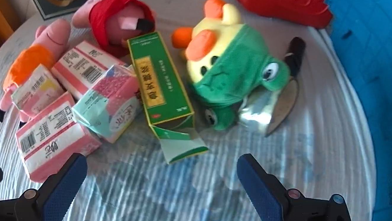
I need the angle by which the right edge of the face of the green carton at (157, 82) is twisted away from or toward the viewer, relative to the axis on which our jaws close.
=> Toward by 4°.
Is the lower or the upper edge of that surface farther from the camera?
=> Upper.
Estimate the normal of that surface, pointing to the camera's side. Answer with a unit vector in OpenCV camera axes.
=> [0.10, -0.44, -0.89]
